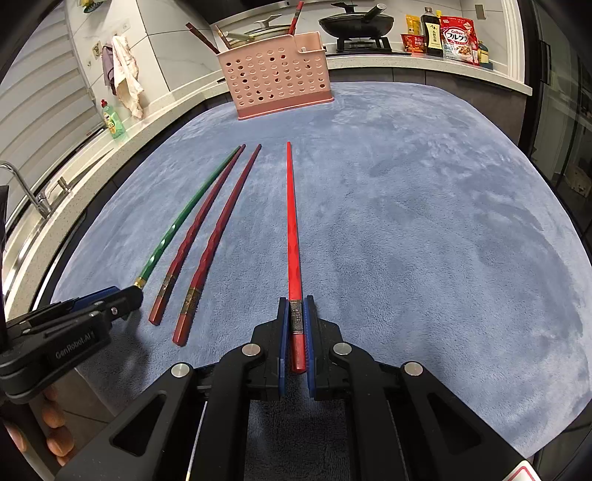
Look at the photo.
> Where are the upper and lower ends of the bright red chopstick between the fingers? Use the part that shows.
288,141 and 299,373
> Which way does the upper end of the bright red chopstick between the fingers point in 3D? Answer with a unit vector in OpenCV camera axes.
[-0.04, -0.73, 0.69]
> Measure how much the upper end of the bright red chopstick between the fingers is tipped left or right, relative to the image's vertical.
Left by 3 deg
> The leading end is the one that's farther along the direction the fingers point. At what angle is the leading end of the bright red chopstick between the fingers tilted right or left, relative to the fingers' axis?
Left by 3 deg
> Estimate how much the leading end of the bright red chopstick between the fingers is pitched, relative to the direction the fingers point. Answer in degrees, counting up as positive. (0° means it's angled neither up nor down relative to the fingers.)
34
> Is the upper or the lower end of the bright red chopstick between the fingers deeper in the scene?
Upper
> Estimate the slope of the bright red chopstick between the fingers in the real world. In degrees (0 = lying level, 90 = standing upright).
2 deg
